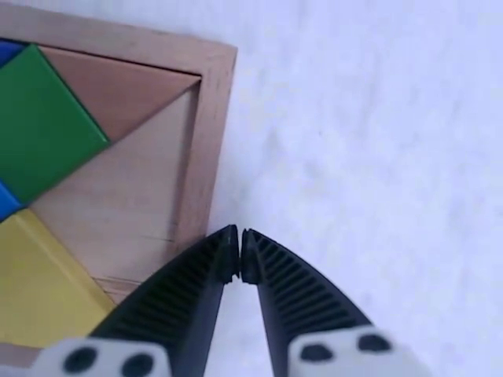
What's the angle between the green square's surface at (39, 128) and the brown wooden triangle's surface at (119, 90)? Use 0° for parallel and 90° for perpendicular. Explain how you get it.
Normal (right, down, forward): [0.06, 0.20, -0.98]
Other normal: [0.04, 0.22, -0.98]
Result: 2 degrees
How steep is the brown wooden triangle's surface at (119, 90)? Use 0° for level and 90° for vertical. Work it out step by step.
Normal (right, down, forward): [0.04, 0.22, -0.98]
Up: [0.01, 0.19, -0.98]
Result: 2 degrees
